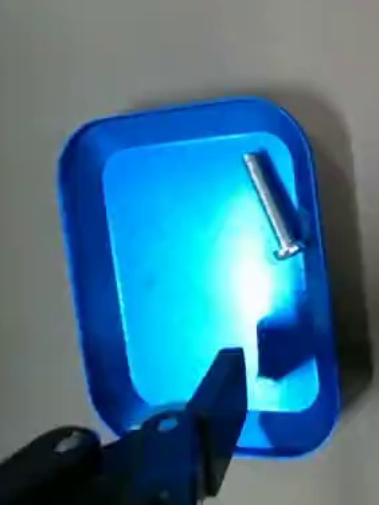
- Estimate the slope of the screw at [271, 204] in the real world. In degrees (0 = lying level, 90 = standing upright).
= 3°
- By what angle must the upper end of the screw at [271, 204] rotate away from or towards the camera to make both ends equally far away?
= turn it 6° towards the camera
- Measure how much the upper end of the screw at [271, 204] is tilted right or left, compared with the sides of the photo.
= 22° left
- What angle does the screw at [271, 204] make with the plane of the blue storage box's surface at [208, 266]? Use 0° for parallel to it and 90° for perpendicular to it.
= 3°
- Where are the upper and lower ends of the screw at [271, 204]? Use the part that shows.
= [249, 152] and [292, 255]
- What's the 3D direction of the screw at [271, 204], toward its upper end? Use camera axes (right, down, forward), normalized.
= x=-0.37, y=-0.93, z=0.08
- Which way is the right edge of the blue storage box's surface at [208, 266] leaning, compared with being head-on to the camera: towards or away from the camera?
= towards
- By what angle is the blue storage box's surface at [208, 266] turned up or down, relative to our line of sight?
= 15° down
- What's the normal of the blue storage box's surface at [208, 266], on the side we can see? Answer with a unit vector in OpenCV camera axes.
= x=-0.54, y=0.20, z=-0.82
